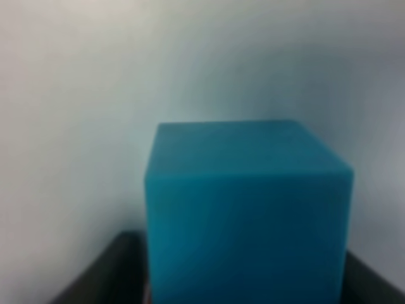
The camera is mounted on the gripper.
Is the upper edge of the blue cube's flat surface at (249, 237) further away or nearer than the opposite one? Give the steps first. Normal (right, down, forward): (0.08, 0.37, -0.92)
Result: Nearer.
